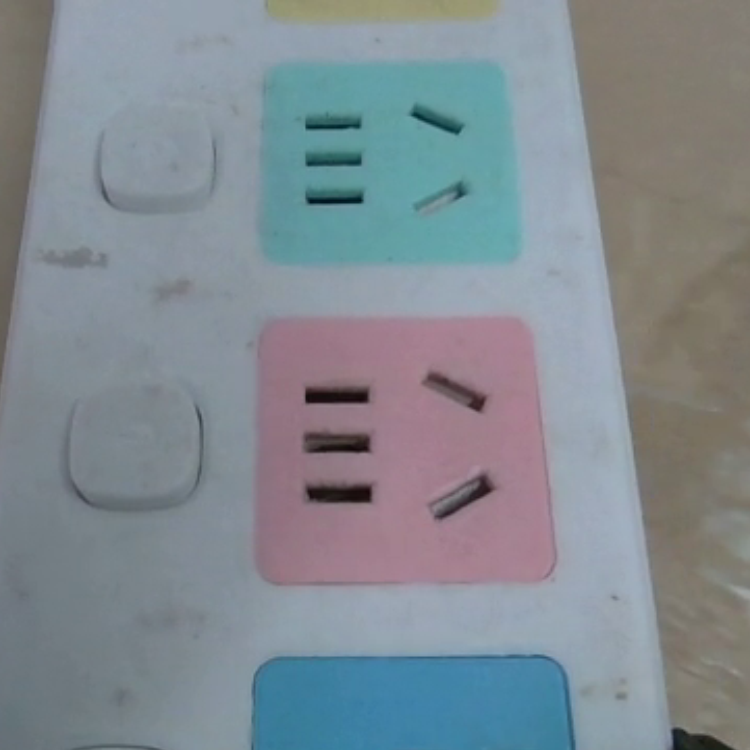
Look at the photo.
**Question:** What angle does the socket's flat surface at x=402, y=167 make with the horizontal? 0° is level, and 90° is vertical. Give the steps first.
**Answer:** Normal (right, down, forward): [0.08, -0.45, -0.89]
Up: [-0.06, -0.35, -0.94]
Result: 10°

